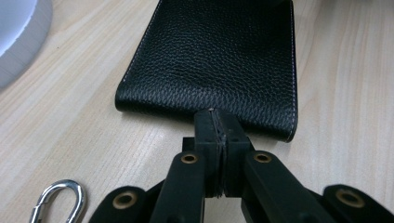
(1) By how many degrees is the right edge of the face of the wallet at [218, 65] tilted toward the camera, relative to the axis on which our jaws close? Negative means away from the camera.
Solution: 2
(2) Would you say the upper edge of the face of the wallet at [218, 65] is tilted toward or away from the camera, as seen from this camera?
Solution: Away.
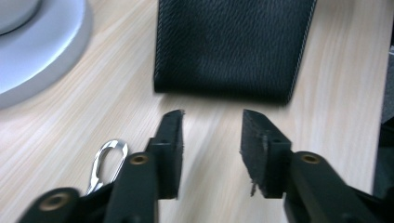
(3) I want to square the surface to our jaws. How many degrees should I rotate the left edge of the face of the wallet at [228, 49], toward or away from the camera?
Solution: Turn it toward the camera by 3°.
